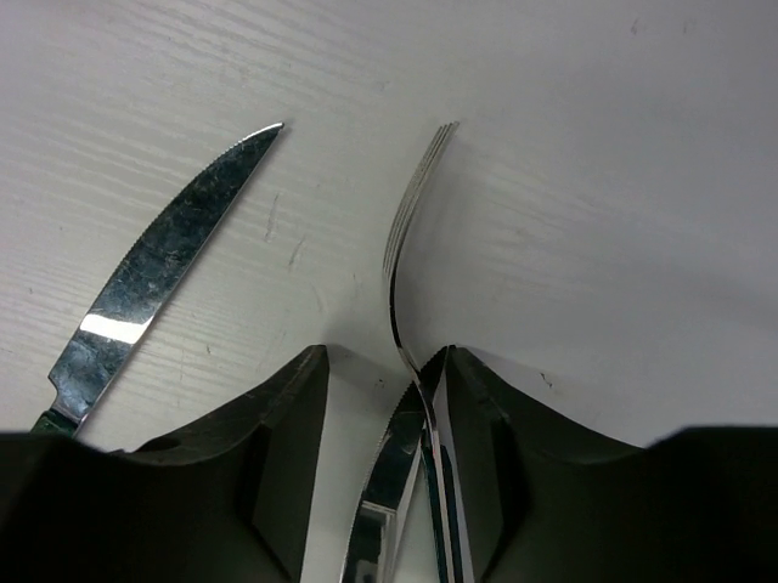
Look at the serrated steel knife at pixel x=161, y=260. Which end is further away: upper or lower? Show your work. Ends: upper x=268, y=113; lower x=39, y=431
Axis, lower to upper (right, down, forward): [0.64, -0.74, -0.21]
Result: Lower
